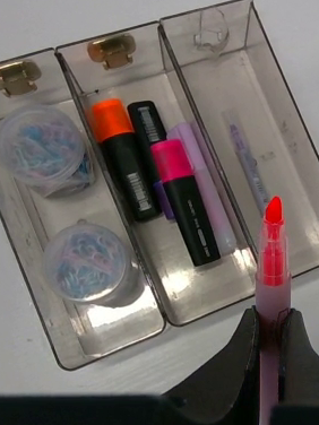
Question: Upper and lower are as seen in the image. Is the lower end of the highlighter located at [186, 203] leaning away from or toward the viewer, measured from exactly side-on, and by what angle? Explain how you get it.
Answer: Ends: lower [208, 262]; upper [164, 141]
Axis, upper to lower (right, down, forward): (0.32, 0.94, -0.15)
Result: 9 degrees toward.

